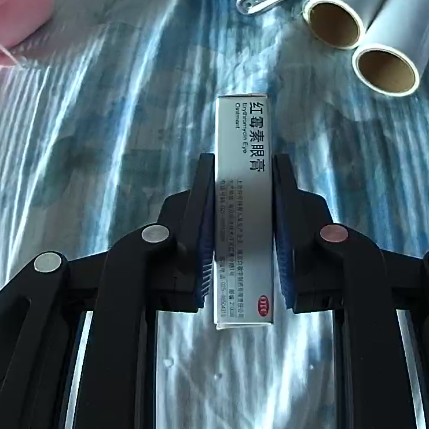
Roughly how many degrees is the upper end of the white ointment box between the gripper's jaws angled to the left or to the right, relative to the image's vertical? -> 1° right
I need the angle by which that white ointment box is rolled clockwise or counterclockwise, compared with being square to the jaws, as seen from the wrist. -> 1° CW
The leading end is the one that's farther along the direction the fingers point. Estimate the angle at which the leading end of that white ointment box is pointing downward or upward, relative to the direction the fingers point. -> 50° up
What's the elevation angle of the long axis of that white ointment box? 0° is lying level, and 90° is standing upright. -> 12°
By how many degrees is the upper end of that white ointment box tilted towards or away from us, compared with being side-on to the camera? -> 3° away
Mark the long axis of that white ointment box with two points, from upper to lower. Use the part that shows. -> (245, 94) and (242, 330)
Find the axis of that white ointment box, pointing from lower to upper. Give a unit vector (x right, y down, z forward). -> x=0.03, y=-1.00, z=0.04
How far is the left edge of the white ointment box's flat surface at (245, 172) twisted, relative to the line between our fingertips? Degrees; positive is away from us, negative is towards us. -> 1
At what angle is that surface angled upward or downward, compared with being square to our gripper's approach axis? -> 42° up
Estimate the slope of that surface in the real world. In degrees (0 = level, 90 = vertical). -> 11°
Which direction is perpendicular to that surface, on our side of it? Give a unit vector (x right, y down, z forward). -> x=-0.08, y=-0.07, z=-0.99
